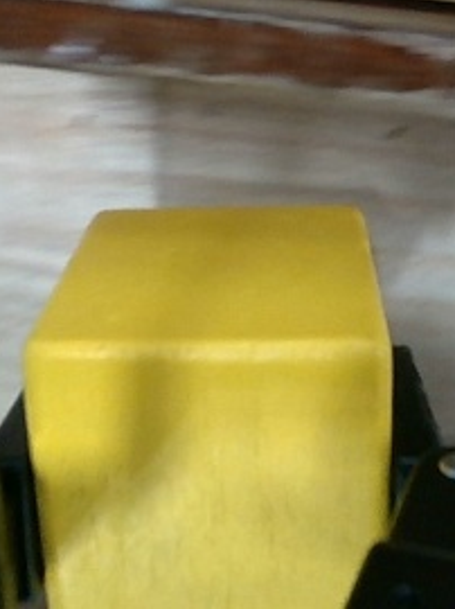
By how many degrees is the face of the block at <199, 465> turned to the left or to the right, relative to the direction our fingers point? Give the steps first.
Normal (right, down, forward): [-0.05, 0.40, -0.91]
Fingers: [0.05, -0.37, 0.93]
Result: 0 deg.
